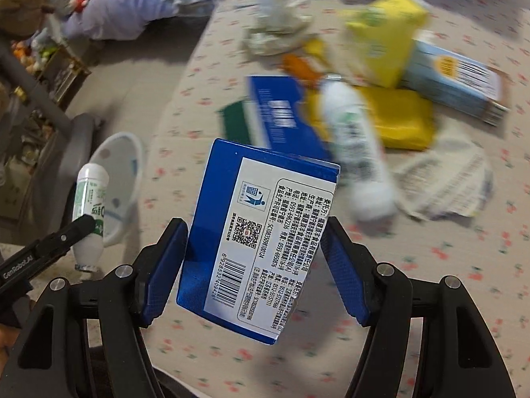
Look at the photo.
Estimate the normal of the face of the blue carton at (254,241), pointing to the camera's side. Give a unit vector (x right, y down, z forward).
[-0.24, 0.04, -0.97]

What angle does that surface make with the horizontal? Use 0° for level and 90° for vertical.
17 deg

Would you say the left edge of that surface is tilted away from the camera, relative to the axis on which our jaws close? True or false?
true

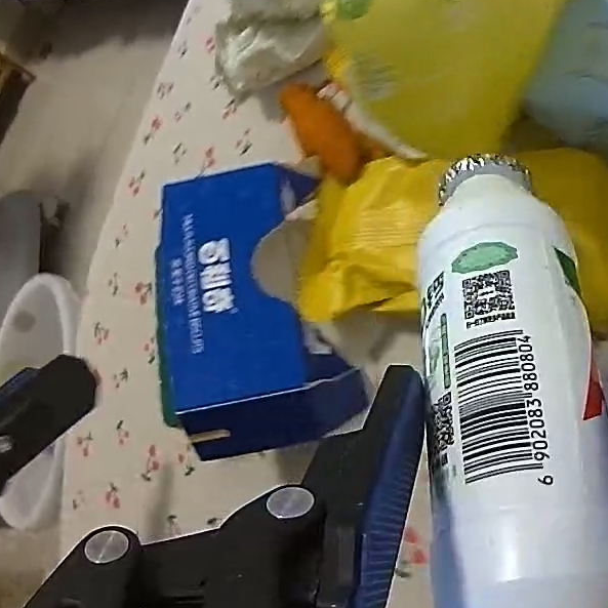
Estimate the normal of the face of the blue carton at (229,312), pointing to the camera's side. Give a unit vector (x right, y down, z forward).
[-0.10, -0.39, -0.92]

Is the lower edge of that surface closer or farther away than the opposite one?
closer

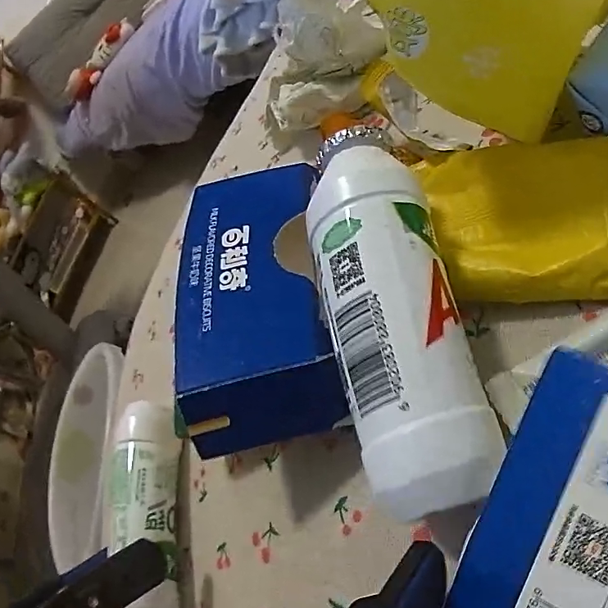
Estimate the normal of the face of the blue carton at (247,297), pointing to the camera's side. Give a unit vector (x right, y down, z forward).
[-0.12, -0.58, -0.81]

